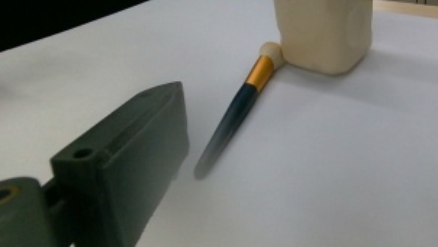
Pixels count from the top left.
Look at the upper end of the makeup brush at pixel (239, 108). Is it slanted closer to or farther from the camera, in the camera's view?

Farther from the camera.

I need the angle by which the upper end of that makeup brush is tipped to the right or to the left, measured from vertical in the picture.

33° to the right.

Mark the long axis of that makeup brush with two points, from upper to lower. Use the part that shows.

(279, 45) and (195, 177)

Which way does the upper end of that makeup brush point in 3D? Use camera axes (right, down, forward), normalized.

[0.46, -0.70, 0.55]

